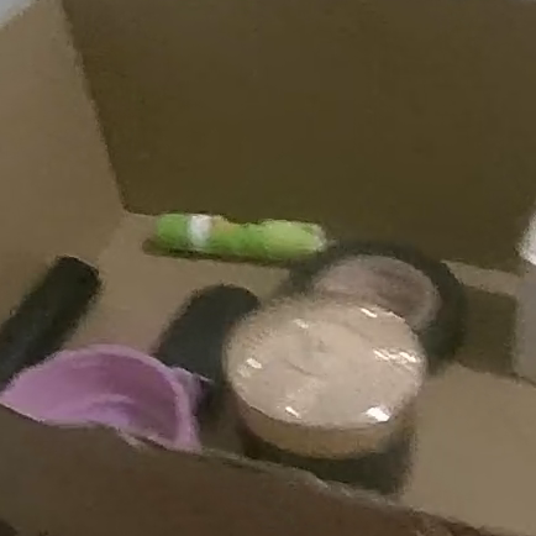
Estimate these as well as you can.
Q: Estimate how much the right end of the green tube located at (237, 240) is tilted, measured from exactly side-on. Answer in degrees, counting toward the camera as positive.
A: 15
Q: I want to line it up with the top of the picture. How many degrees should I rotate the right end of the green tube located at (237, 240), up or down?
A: Turn it up by 4°.
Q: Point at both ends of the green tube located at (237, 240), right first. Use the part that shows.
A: (329, 247) and (146, 233)
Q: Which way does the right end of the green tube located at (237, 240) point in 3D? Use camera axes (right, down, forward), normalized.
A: [0.97, 0.07, -0.22]
